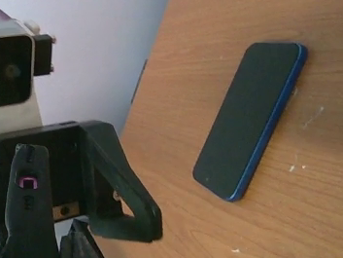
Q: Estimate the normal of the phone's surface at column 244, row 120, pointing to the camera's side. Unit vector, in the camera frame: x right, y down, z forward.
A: [-0.83, -0.30, -0.47]
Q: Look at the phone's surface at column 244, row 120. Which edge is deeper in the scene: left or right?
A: the left edge
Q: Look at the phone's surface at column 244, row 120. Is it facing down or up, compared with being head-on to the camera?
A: up
